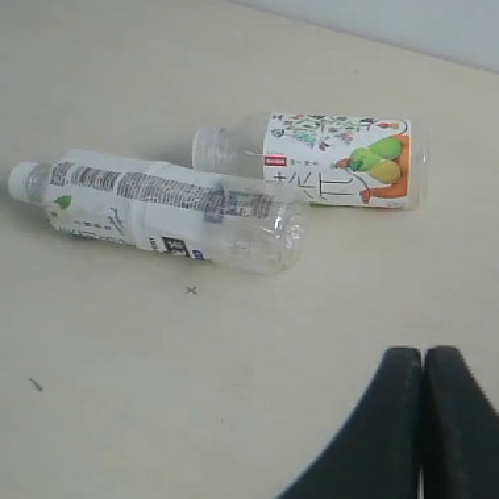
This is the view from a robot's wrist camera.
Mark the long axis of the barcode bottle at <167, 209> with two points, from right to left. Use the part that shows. <303, 234> and <8, 179>
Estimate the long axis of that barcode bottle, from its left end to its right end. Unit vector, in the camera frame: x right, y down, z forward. (0.91, 0.19, -0.37)
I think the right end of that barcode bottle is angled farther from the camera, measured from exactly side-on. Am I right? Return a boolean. False
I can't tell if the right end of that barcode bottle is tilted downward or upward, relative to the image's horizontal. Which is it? Downward.
